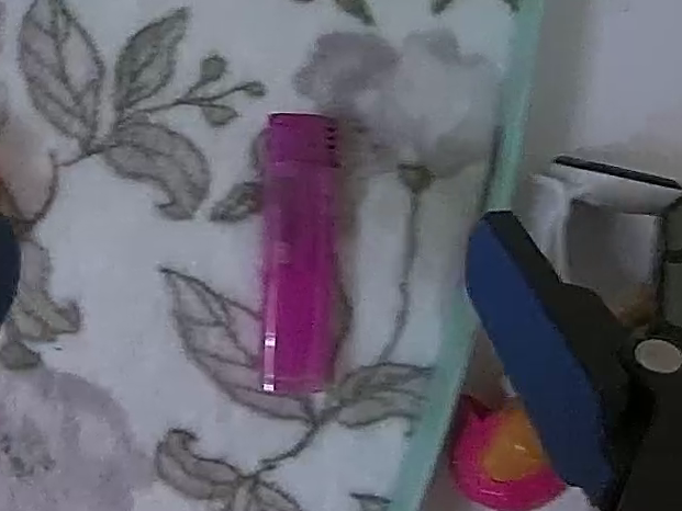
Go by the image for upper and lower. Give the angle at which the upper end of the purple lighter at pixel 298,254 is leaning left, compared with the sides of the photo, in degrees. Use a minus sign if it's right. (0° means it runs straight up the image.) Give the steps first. Ends: upper 298,114; lower 295,392
Result: -1
